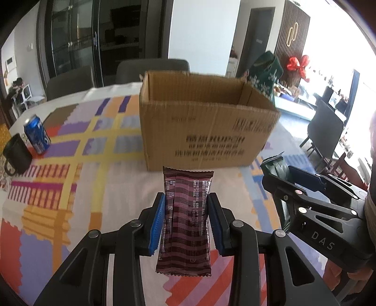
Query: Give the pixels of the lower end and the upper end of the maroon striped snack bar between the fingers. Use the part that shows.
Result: (184, 276) and (187, 167)
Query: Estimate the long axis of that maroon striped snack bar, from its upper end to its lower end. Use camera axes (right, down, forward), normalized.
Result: x=-0.02, y=0.89, z=-0.45
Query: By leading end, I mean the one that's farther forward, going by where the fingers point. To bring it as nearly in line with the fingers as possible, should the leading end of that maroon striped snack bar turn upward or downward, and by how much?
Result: Turn it downward by 51 degrees
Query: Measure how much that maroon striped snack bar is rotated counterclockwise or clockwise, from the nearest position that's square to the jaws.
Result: Clockwise by 1 degree
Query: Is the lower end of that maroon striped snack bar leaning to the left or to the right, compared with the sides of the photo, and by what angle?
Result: To the left by 1 degree
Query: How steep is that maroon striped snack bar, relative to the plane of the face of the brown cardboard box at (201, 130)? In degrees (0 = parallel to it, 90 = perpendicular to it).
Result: 73 degrees
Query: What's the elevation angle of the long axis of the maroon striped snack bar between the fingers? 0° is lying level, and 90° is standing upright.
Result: 16 degrees
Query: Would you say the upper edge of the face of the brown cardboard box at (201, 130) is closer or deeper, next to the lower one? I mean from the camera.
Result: Closer
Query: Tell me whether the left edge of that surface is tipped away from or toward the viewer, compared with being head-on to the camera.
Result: Toward the viewer
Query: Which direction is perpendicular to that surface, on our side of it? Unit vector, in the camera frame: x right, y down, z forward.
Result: x=0.14, y=0.75, z=-0.65
